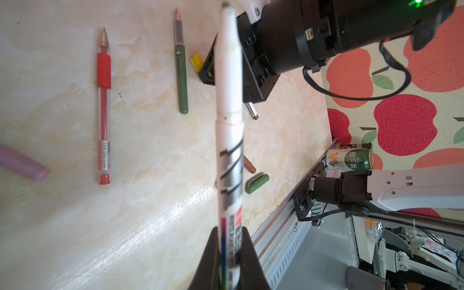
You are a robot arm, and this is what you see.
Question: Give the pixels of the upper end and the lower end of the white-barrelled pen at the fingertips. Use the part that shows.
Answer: <225, 2> and <231, 289>

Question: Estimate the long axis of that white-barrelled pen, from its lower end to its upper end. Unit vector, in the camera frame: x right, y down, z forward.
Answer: (-0.02, -0.96, -0.27)

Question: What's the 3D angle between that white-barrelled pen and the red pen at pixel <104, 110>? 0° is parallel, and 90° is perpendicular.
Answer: 17°

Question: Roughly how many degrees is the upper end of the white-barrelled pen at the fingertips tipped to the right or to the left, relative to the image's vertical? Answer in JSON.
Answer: {"direction": "left", "degrees": 1}

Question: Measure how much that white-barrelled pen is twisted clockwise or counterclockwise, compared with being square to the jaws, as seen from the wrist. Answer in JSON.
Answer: {"direction": "CCW", "degrees": 1}

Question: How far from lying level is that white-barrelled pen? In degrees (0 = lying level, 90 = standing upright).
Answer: 13°

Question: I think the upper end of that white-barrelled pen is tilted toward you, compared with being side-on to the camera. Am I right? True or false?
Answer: true

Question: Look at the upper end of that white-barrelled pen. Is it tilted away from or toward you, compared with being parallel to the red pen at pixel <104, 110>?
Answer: toward

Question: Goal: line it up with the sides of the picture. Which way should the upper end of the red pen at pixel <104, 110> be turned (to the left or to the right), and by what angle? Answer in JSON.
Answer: {"turn": "none", "degrees": 0}

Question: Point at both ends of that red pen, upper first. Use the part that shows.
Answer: <104, 27> and <104, 184>

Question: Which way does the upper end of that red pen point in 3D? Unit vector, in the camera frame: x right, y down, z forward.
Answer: (-0.03, -1.00, 0.02)

